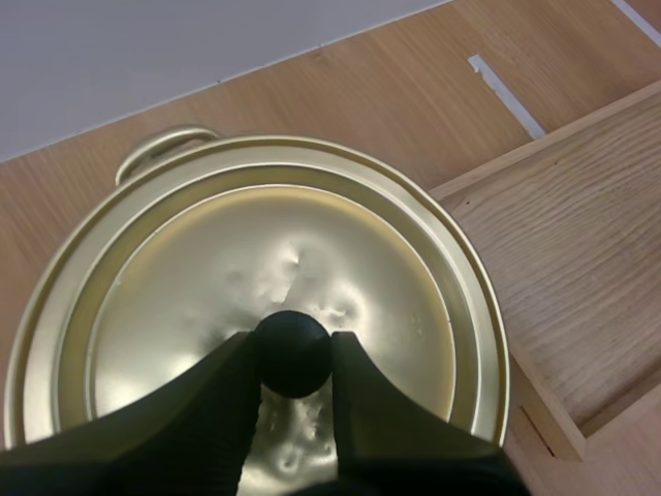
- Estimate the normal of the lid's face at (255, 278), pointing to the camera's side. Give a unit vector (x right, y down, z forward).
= x=0.16, y=-0.18, z=-0.97
